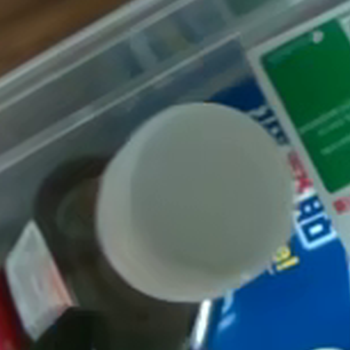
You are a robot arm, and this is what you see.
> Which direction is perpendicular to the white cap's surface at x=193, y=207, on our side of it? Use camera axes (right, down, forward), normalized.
(-0.06, -0.02, -1.00)
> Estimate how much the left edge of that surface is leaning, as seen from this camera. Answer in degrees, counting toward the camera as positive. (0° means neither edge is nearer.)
-2
